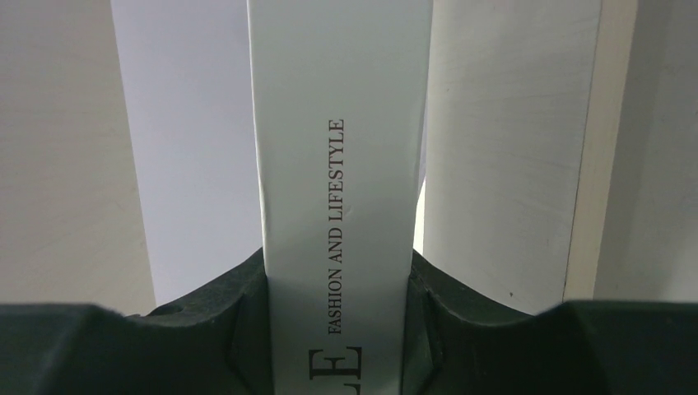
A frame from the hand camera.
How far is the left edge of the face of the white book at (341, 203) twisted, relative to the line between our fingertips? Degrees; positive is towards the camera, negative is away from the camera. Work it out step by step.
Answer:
Normal (right, down, forward): x=0.04, y=0.24, z=-0.97
Line between the fingertips: x=1.00, y=0.00, z=0.01
Result: 1
